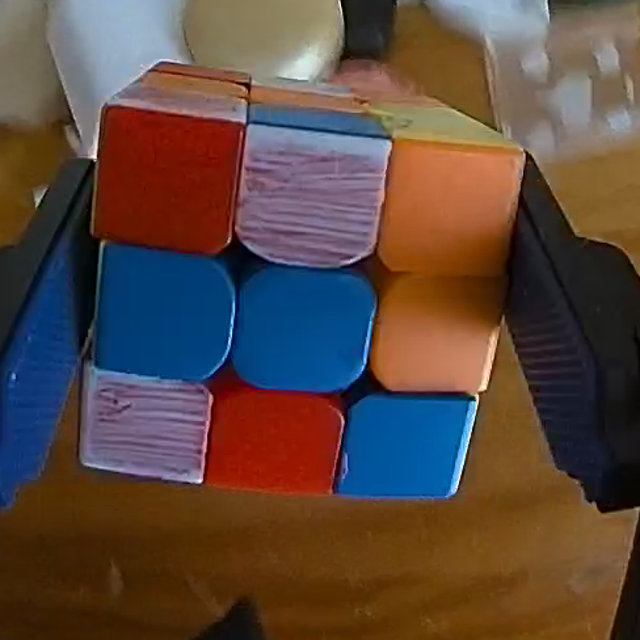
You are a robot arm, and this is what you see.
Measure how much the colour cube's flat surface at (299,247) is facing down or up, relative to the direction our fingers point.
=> 15 degrees up.
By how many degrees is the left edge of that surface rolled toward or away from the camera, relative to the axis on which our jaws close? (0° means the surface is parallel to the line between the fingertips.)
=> 4 degrees toward the camera.
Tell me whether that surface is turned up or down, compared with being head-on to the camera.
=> Down.
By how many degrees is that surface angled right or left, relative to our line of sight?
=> 4 degrees right.
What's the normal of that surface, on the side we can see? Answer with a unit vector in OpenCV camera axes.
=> (0.09, 0.42, -0.90)
